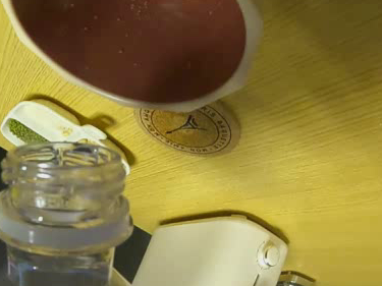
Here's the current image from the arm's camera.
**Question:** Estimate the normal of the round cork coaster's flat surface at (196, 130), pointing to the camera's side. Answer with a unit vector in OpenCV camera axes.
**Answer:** (-0.24, 0.83, -0.51)

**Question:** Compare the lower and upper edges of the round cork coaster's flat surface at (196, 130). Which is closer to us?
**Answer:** upper

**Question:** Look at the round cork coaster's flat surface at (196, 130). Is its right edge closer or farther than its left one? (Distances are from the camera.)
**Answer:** closer

